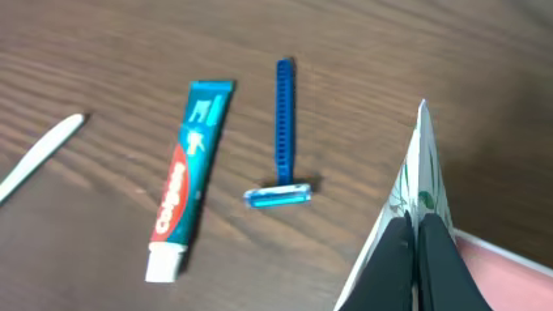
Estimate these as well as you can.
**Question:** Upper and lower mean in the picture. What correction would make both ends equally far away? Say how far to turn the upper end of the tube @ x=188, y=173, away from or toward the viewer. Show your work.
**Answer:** Ends: upper x=214, y=77; lower x=158, y=282
Axis, lower to upper (right, down, forward): (0.15, -0.94, 0.30)
Result: Turn it toward the viewer by 14 degrees

